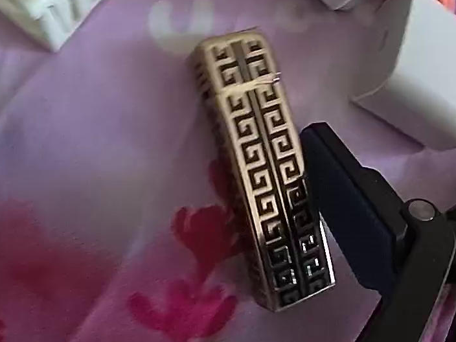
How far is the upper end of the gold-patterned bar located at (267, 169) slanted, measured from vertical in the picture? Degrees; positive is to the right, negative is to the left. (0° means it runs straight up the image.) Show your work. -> Ends: upper (225, 33); lower (300, 304)
Result: -16
